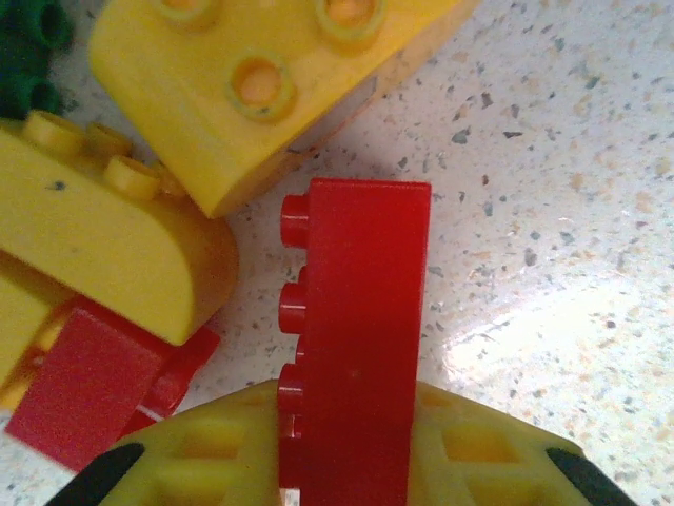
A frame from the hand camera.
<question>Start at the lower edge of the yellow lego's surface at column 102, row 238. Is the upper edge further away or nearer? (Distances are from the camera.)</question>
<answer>nearer</answer>
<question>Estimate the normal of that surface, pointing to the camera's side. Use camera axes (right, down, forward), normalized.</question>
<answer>(-0.01, 0.17, -0.99)</answer>
